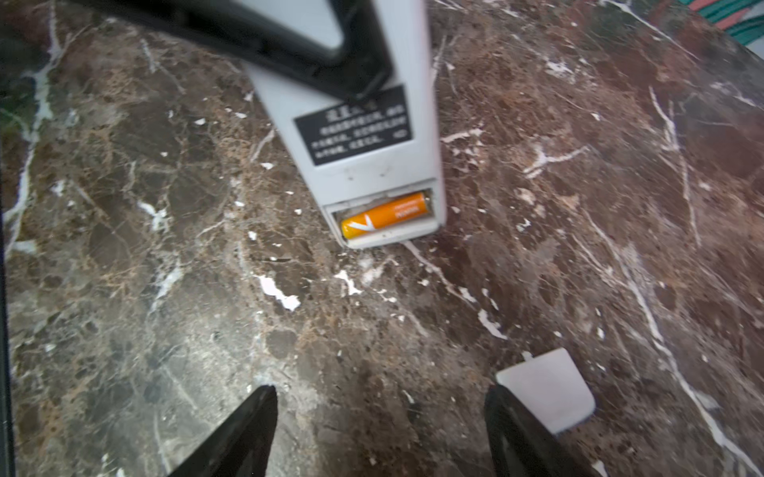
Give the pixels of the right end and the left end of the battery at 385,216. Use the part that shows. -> 428,199 and 341,232
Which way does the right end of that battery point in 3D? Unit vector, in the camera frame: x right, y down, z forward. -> (0.89, -0.28, -0.35)
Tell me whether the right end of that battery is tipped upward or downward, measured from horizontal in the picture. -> up
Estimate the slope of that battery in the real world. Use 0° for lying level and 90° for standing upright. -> 30 deg
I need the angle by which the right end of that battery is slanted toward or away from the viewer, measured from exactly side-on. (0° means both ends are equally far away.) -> 19 deg toward
